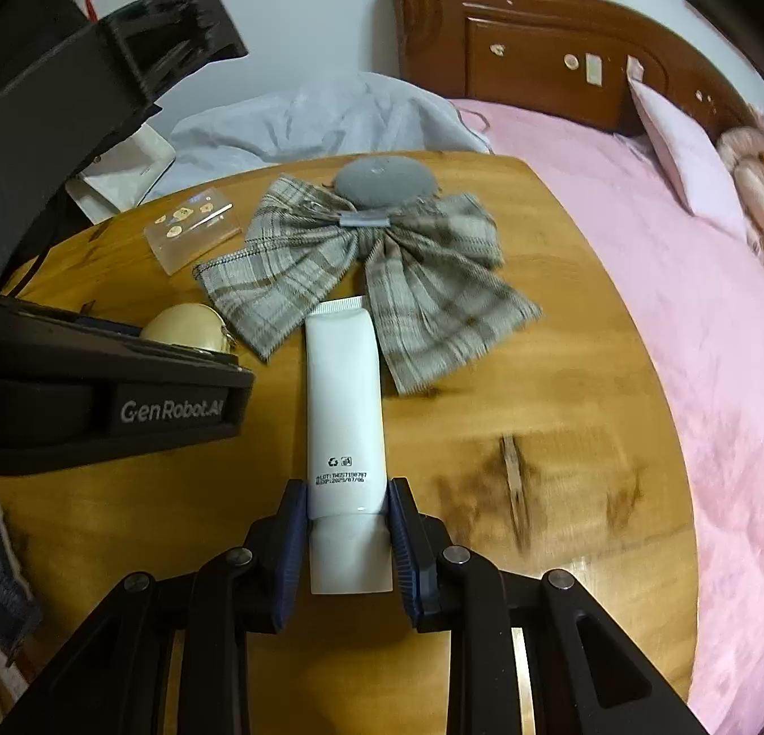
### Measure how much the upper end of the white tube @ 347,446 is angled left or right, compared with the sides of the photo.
2 degrees left

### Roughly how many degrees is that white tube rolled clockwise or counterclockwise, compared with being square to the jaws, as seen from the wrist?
3 degrees counterclockwise

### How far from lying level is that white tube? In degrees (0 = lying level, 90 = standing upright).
0 degrees

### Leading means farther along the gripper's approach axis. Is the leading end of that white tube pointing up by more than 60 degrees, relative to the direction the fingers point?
No

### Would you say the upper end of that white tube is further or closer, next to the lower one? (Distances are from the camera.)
Further

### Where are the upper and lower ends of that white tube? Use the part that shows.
341,297 and 354,594

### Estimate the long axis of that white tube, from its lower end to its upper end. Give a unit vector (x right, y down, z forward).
(-0.09, -0.85, 0.52)

